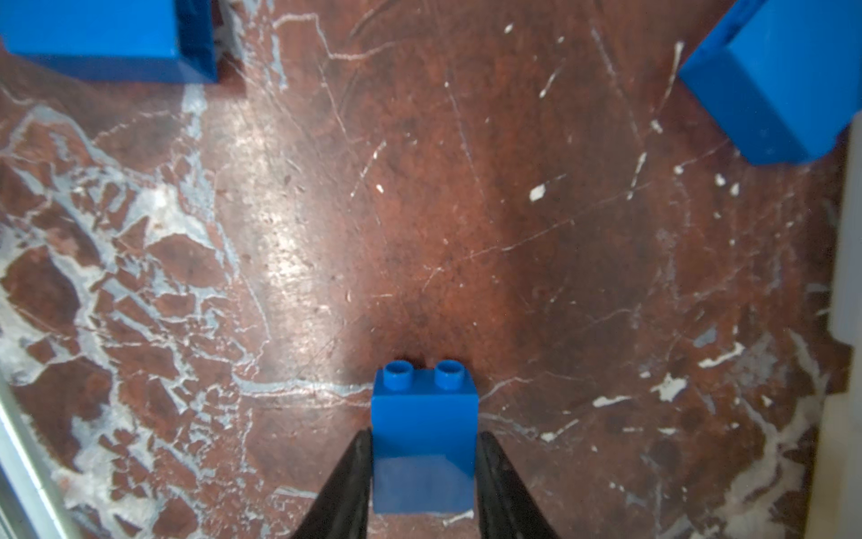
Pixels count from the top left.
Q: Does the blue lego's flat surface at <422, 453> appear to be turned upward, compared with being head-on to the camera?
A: no
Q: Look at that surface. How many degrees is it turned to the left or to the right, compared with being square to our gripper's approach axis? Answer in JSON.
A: {"direction": "right", "degrees": 2}
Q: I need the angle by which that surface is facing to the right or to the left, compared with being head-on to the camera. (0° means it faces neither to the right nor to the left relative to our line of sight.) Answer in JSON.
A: {"direction": "right", "degrees": 4}
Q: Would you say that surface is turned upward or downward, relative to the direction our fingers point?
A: up
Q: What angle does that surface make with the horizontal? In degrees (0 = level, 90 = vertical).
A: 0°
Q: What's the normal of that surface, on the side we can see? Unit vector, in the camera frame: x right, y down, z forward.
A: (0.08, 0.18, -0.98)
